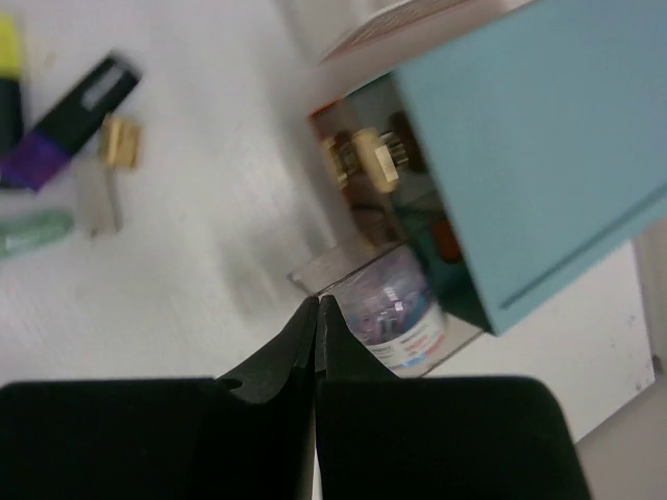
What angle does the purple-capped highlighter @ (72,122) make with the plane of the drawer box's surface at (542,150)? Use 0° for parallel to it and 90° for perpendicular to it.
7°.
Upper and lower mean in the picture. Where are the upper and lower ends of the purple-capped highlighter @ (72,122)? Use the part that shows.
(126,61) and (15,186)
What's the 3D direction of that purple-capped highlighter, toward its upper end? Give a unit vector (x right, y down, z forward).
(0.54, -0.82, 0.21)
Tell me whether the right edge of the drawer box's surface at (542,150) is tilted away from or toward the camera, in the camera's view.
Away from the camera.
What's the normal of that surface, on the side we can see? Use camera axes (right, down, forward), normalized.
(0.34, 0.15, -0.93)
